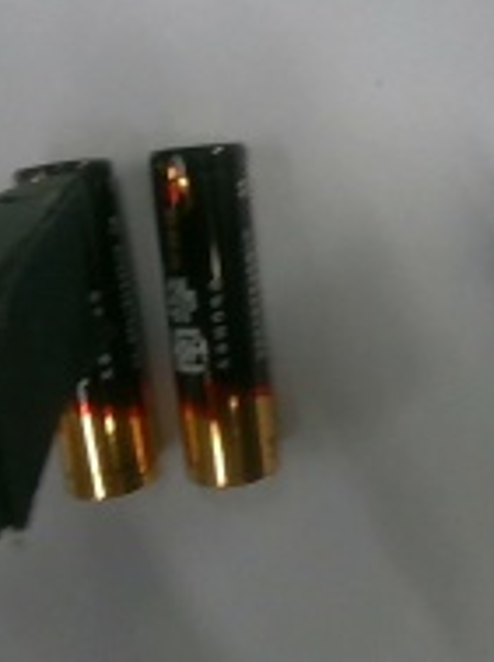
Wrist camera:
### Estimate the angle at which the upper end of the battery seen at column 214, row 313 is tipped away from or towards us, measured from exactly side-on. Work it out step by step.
Ends: upper column 194, row 146; lower column 236, row 485
Axis, lower to upper (right, down, forward): (-0.12, -0.97, -0.21)
Result: 11° towards

